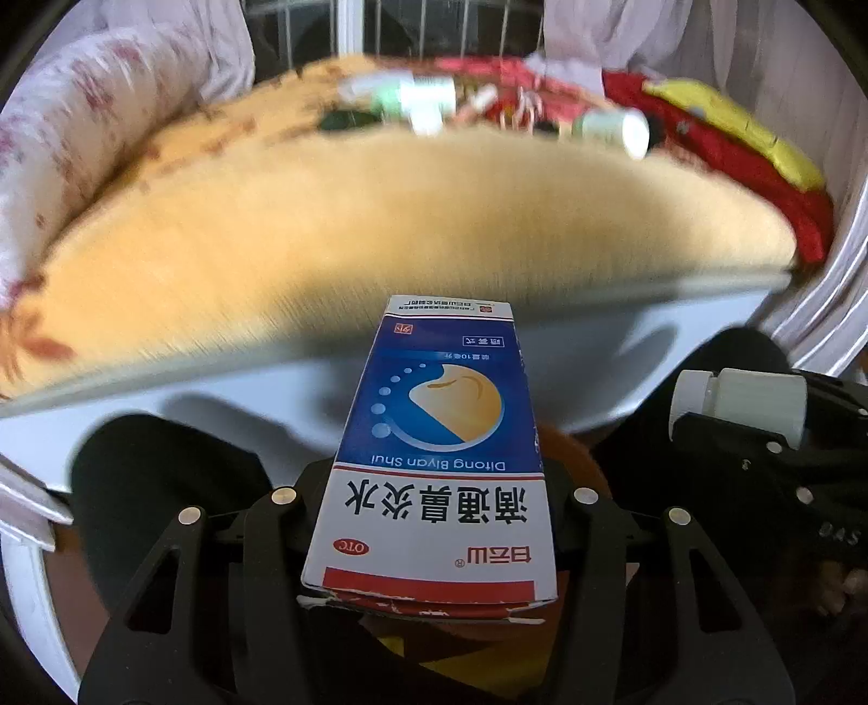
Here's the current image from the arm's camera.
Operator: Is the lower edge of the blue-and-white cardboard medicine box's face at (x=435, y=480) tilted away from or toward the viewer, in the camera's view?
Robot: Toward
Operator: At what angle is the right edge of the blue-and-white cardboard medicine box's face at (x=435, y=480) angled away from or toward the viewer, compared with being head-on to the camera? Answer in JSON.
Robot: {"direction": "away", "degrees": 3}
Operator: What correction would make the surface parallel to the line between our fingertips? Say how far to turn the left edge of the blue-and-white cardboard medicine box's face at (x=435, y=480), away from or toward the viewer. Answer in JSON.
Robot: {"turn": "away", "degrees": 2}
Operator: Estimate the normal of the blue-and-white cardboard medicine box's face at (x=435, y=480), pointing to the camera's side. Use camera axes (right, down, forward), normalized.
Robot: (0.04, -0.78, -0.63)
